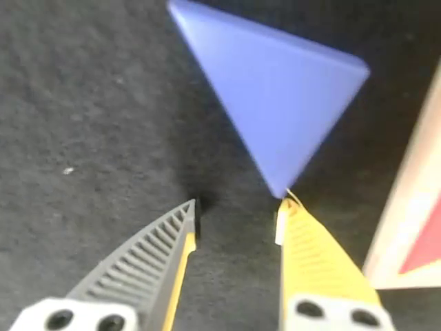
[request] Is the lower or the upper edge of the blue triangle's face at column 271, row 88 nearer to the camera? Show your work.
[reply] Normal (right, down, forward): x=-0.02, y=0.66, z=-0.75
Result: The upper edge
